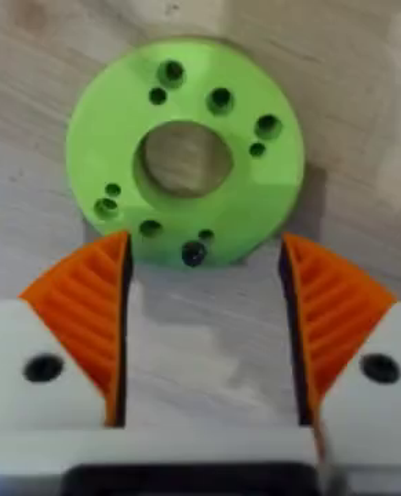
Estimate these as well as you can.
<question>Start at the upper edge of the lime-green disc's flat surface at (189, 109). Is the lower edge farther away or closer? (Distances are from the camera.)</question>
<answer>Farther away</answer>
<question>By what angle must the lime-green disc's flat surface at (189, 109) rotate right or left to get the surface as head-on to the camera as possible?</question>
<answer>Turn it right by 1 degree</answer>
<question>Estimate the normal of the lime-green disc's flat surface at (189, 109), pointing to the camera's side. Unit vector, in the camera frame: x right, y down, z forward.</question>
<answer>(0.00, 0.45, -0.89)</answer>
